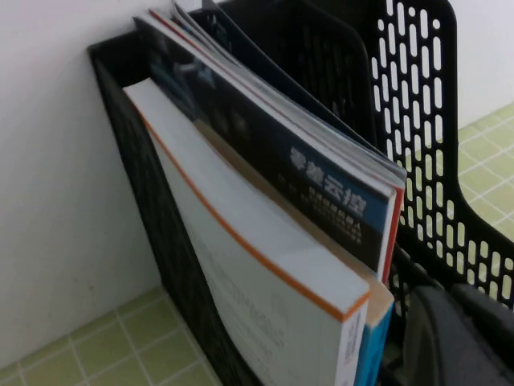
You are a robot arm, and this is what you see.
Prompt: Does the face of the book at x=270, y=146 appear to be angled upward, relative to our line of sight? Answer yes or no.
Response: no

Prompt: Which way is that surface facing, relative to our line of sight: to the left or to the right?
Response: left

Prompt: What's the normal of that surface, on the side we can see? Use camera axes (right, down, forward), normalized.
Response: [-0.83, 0.40, -0.38]

